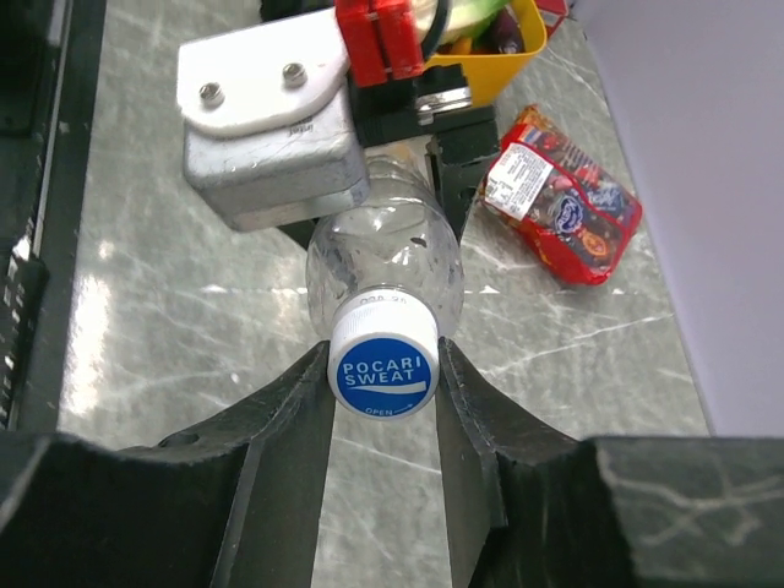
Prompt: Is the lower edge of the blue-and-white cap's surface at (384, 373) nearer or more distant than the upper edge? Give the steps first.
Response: Normal (right, down, forward): [0.03, 0.38, -0.92]
Result: more distant

